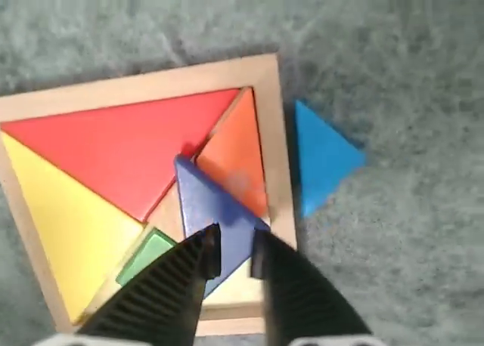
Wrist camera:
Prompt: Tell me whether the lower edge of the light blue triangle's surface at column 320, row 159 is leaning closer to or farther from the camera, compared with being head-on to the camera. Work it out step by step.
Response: Normal (right, down, forward): (-0.11, 0.28, -0.95)
Result: farther

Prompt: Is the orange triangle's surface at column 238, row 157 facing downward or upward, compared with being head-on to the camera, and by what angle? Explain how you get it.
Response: Normal (right, down, forward): (-0.10, 0.28, -0.95)
Result: 14° down

